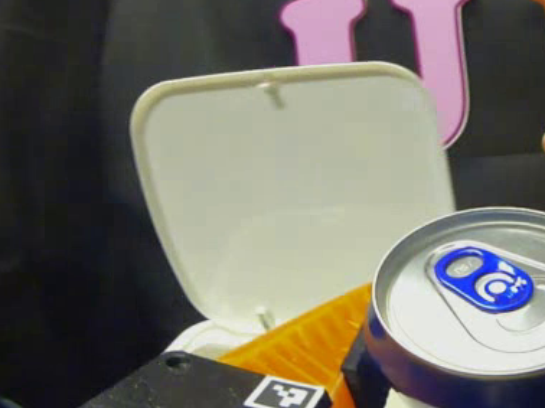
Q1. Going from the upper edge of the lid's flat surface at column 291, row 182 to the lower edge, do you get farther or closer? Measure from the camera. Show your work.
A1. Normal (right, down, forward): (-0.32, 0.40, -0.86)
Result: farther

